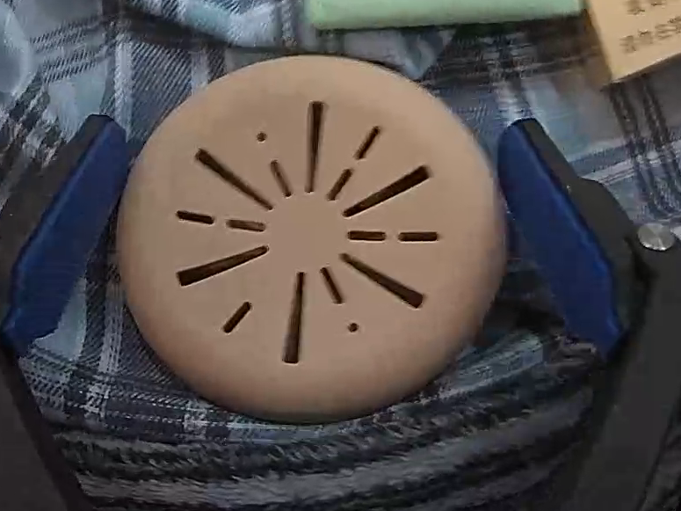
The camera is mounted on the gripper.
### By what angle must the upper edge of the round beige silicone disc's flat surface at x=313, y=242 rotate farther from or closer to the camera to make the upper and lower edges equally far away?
turn it 6 degrees closer to the camera

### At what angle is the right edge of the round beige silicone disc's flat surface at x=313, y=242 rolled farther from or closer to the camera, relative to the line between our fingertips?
4 degrees closer

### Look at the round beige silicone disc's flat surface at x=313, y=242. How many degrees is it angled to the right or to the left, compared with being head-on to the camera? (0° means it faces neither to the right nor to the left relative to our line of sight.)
2 degrees left

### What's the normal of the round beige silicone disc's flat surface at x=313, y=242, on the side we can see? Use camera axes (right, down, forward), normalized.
(0.01, -0.08, -1.00)

